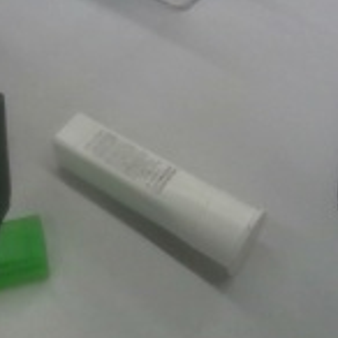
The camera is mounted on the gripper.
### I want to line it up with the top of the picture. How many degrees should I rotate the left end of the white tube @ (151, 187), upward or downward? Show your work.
Ends: left (57, 133); right (251, 243)
Result: turn it down by 30°

